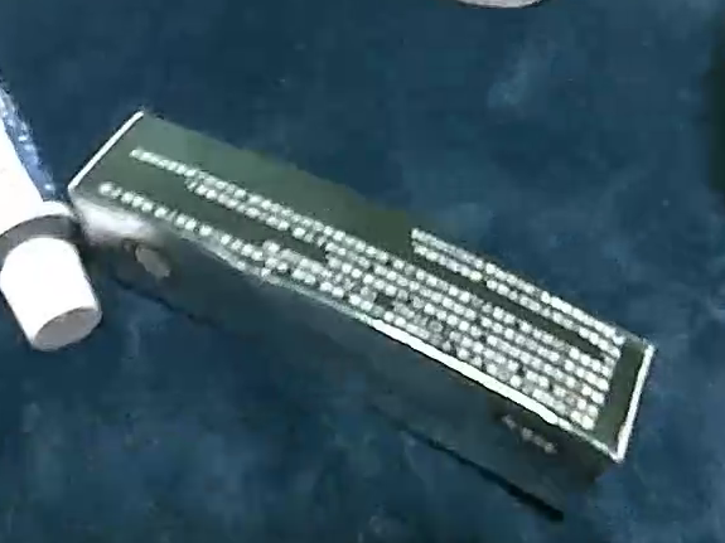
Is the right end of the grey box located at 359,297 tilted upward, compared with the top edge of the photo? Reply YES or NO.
NO
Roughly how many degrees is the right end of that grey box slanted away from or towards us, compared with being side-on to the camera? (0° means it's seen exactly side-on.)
towards by 13°
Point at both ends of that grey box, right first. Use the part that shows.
626,451 and 80,164
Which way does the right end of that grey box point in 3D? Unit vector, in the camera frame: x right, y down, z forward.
[0.88, 0.44, -0.20]
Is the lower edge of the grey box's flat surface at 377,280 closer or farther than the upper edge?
closer
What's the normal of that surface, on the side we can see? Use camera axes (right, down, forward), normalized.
[0.09, -0.59, -0.81]
